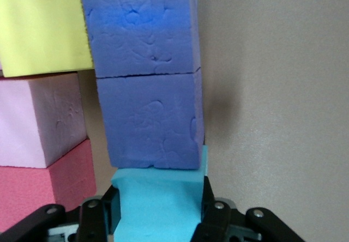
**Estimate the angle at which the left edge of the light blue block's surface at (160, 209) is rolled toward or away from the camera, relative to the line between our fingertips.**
away by 6 degrees

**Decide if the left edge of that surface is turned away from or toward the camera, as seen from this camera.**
away

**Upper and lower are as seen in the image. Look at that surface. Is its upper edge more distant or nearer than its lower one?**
nearer

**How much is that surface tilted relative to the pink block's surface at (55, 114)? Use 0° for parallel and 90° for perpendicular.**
90 degrees

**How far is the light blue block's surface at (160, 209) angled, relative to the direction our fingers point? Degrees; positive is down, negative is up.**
12

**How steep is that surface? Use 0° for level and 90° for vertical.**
5 degrees

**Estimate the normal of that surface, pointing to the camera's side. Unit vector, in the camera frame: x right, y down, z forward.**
(-0.11, 0.32, -0.94)

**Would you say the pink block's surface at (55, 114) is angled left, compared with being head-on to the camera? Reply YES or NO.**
NO

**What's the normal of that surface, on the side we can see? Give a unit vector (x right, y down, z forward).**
(0.99, -0.01, -0.12)

